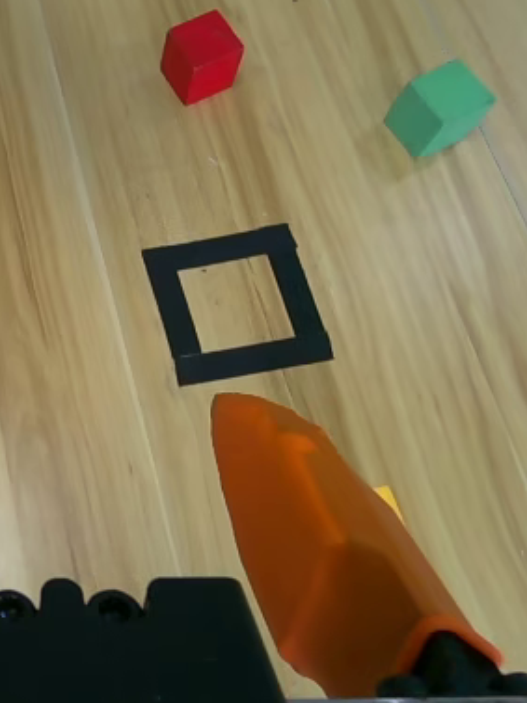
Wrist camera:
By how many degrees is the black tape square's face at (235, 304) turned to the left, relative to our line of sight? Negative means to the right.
-14
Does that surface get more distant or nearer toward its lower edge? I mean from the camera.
nearer
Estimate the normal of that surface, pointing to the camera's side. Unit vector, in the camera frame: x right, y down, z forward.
[0.26, -0.35, -0.90]
